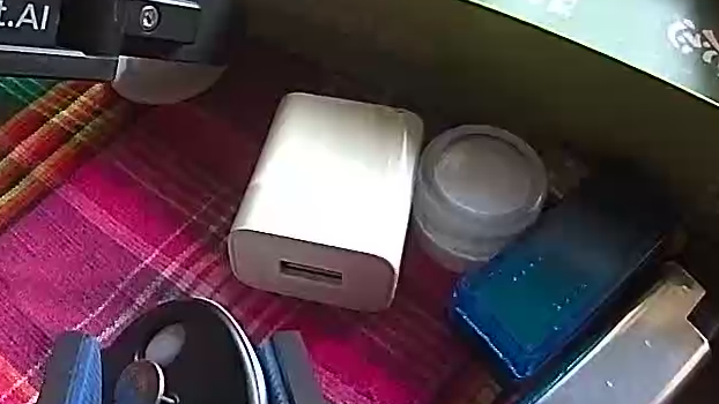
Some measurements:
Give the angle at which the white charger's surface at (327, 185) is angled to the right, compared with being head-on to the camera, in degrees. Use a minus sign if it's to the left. 3
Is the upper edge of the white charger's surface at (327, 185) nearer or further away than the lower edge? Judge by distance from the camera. further away
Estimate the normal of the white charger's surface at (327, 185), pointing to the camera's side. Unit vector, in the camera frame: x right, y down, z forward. [0.08, -0.64, -0.77]
